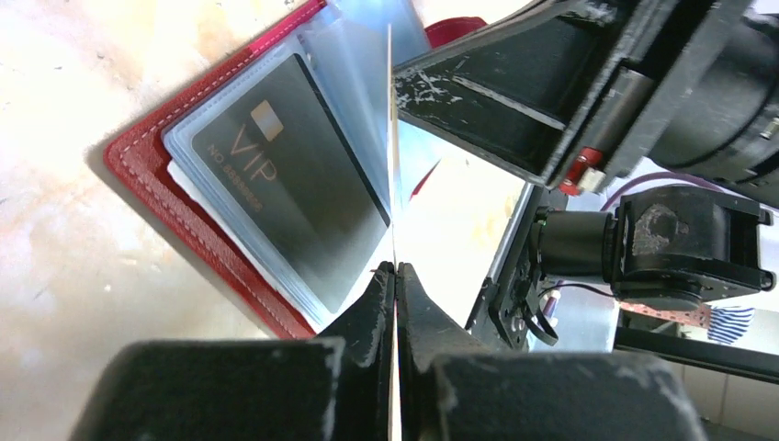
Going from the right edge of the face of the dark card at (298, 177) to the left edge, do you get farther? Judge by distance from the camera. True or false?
false

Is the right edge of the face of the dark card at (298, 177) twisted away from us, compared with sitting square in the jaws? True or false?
true

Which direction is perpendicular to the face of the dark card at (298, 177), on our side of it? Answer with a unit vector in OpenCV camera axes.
x=0.80, y=0.04, z=-0.60

